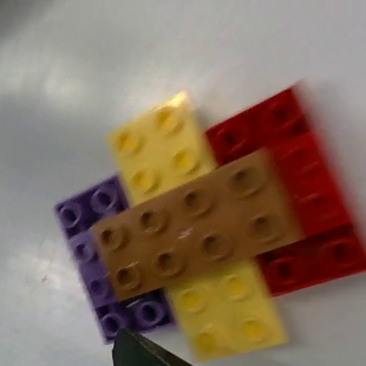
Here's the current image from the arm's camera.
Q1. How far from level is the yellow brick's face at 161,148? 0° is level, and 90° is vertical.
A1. 2 deg

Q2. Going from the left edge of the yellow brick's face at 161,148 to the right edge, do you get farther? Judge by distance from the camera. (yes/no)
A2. no

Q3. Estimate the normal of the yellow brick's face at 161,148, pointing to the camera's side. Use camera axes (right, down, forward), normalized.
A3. [-0.22, -0.07, -0.97]

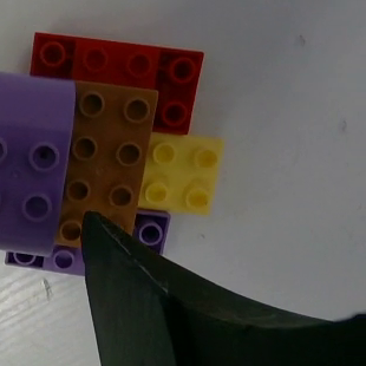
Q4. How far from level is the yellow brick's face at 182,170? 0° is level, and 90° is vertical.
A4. 8 deg

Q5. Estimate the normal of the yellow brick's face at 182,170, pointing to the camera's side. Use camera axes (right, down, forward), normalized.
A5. [0.36, 0.14, -0.92]

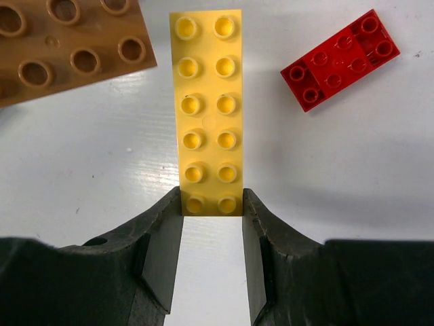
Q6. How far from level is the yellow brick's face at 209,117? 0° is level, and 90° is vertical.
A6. 11 deg

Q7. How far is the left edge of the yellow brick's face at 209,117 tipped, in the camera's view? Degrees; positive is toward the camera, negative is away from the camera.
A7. -6

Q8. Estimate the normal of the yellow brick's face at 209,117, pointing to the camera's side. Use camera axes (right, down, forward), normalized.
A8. [-0.07, 0.27, -0.96]

